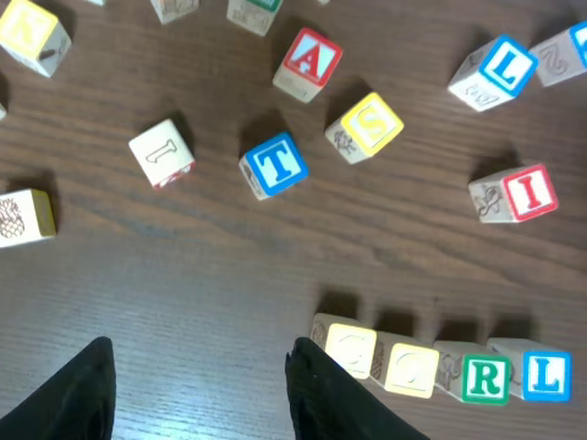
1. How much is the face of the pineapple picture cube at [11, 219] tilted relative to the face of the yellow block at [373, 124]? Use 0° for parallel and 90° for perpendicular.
2 deg
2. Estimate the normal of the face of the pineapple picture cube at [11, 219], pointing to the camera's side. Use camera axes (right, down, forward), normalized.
(0.27, -0.02, -0.96)
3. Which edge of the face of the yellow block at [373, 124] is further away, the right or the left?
the right edge
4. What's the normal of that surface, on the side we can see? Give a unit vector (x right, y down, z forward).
(0.26, 0.00, -0.97)
